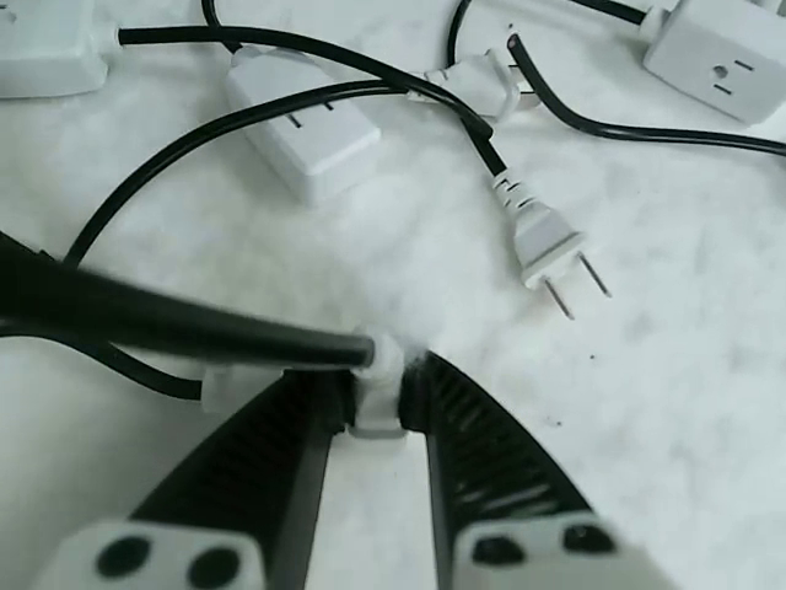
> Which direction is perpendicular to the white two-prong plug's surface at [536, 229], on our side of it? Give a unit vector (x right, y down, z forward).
(-0.33, -0.18, -0.92)
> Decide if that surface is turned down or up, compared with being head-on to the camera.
Up.
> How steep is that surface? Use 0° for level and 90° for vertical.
22 deg.
